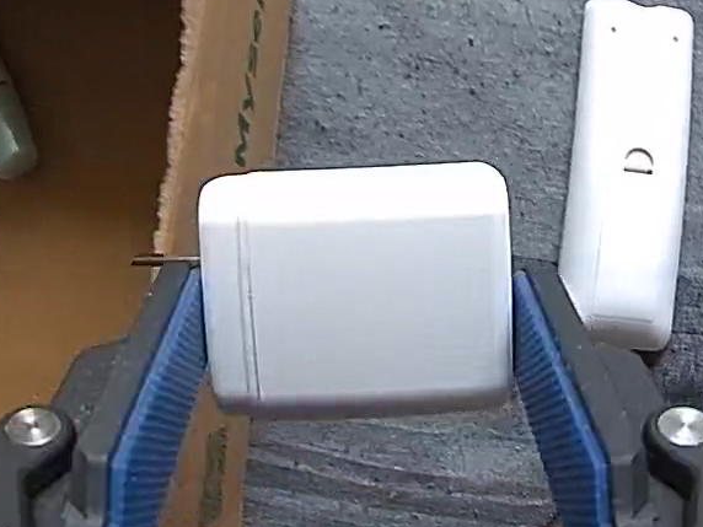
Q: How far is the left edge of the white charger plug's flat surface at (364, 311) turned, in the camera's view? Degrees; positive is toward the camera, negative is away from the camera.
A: -1
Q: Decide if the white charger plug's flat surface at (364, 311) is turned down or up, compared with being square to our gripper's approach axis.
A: Up.
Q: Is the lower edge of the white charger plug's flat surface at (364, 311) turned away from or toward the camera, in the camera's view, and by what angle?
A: 8 degrees away from the camera.
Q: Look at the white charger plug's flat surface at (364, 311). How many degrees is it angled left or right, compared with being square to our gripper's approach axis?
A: 2 degrees left.
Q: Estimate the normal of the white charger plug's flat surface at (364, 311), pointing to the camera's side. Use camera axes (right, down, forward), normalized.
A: (-0.04, 0.07, -1.00)
